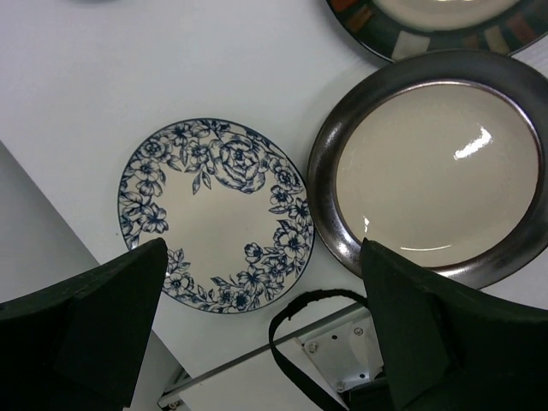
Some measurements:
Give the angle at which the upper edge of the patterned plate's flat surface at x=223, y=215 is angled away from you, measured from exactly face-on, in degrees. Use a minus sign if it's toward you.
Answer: -20
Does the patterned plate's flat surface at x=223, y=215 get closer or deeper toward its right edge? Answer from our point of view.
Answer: Closer.
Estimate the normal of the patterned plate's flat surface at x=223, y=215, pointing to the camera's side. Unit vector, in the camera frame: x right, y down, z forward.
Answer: x=-0.19, y=0.29, z=-0.94
